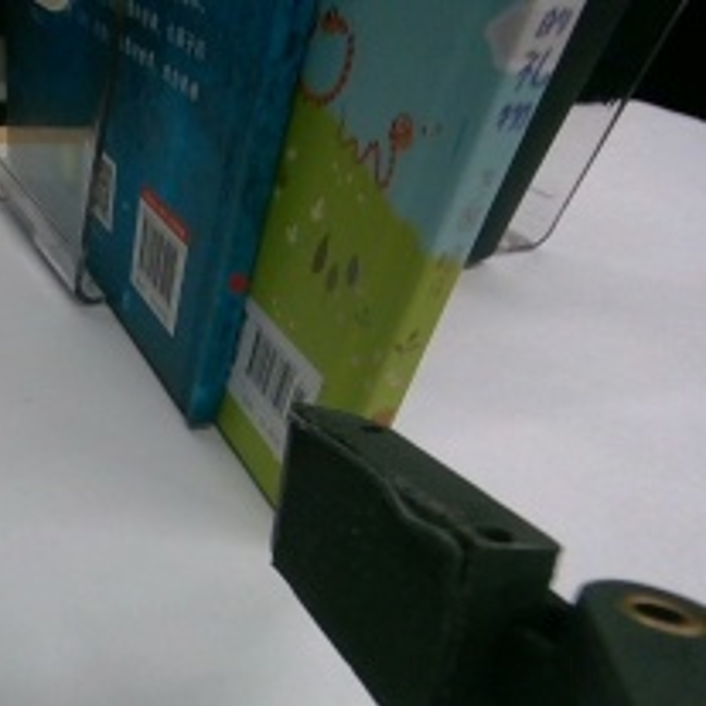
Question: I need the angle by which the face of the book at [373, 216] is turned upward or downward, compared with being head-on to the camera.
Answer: Downward by 6 degrees.

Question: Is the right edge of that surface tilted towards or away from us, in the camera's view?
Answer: Towards us.

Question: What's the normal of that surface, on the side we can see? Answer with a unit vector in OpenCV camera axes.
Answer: (-0.80, 0.14, -0.59)

